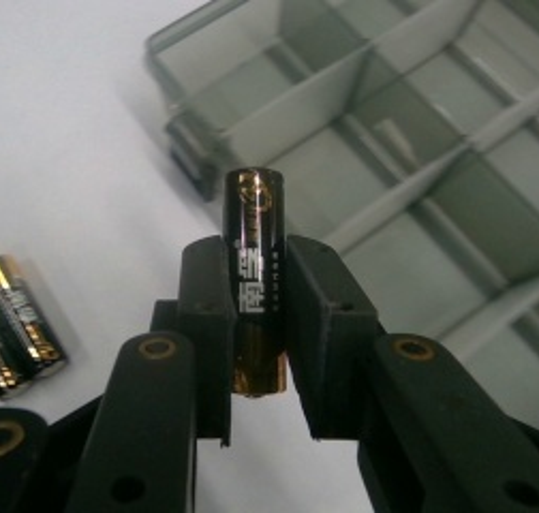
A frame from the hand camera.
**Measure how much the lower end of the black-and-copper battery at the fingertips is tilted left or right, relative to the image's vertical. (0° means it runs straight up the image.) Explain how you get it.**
Ends: lower (260,396); upper (254,169)
Result: 2° right

